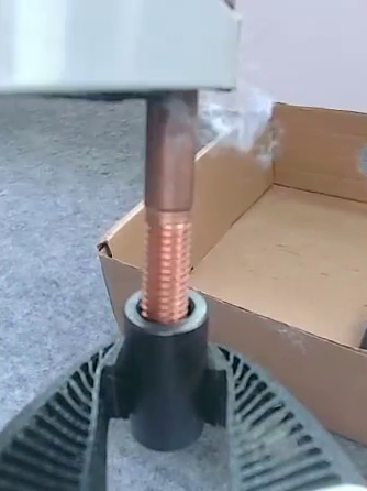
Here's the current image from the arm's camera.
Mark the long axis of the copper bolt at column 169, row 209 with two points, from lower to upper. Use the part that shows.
column 166, row 323 and column 172, row 89
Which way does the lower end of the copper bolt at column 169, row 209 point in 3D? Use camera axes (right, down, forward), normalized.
(-0.04, 0.91, 0.41)
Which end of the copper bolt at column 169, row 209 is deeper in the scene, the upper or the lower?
the lower end
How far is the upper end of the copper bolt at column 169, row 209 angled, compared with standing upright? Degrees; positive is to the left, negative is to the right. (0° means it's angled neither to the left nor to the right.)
-11
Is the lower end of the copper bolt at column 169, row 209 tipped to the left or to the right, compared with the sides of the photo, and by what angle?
to the left by 1°
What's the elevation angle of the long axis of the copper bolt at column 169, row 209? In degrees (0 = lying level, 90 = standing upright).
75°
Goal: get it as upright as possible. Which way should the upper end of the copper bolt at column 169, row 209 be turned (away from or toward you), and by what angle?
turn it toward me by 10°
